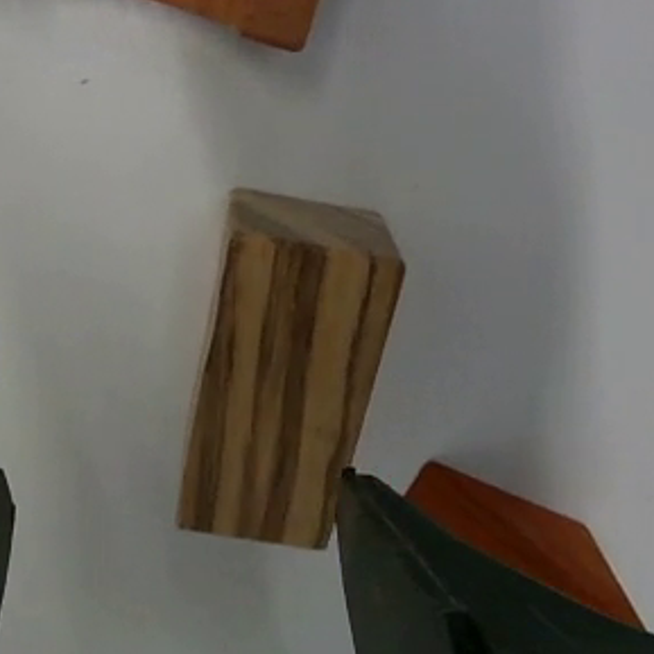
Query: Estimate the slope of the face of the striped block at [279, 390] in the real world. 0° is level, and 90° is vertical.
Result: 0 degrees
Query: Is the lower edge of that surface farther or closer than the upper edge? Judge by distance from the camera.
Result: farther
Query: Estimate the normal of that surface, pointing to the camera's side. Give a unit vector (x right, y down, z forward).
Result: x=0.08, y=0.39, z=-0.92
